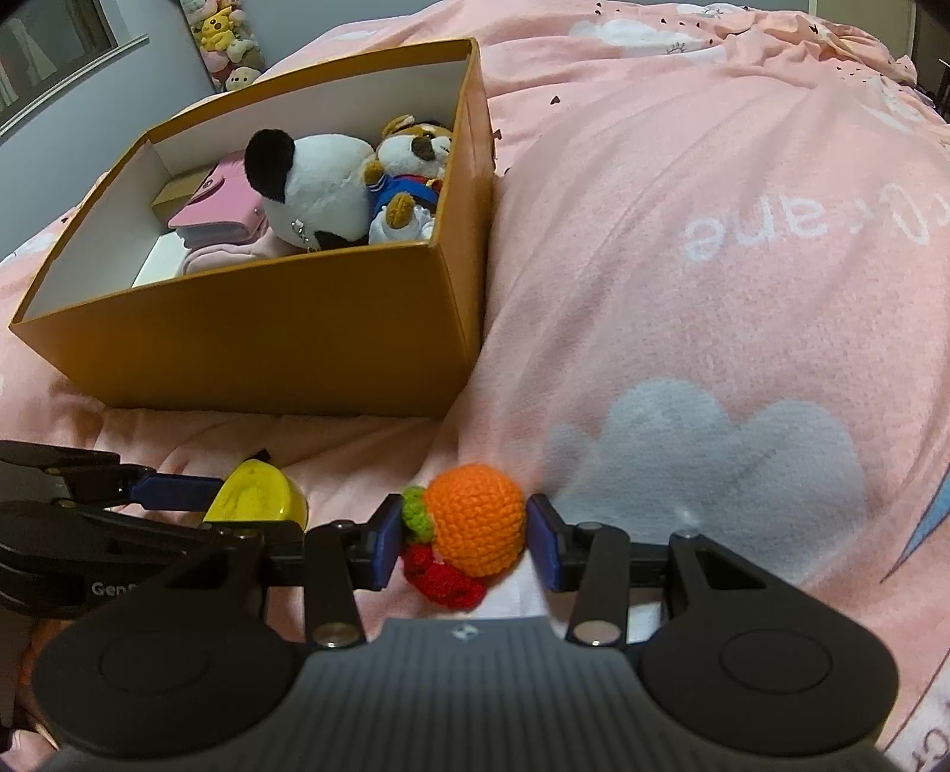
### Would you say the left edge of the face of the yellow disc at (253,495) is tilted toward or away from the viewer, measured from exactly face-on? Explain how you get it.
Normal (right, down, forward): [-0.12, -0.58, -0.80]
Result: away from the viewer

